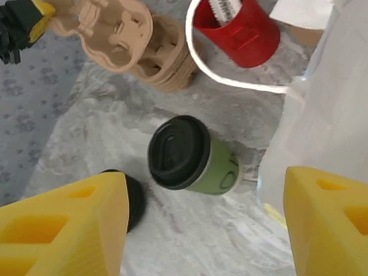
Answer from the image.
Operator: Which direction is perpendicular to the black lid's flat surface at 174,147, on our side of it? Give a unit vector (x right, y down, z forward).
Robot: (-0.60, -0.31, -0.74)
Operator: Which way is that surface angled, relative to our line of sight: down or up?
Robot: Up
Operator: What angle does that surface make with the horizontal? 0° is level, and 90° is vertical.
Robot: 0°
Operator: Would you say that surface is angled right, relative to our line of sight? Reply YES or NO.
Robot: NO
